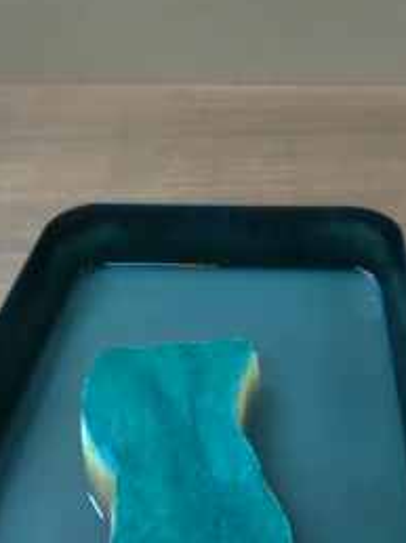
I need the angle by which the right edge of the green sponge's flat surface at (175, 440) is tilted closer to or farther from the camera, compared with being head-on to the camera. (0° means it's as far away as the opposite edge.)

closer by 6°

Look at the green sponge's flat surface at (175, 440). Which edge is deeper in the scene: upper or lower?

upper

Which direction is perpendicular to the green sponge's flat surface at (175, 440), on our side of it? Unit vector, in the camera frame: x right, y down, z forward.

[-0.05, -0.78, -0.63]

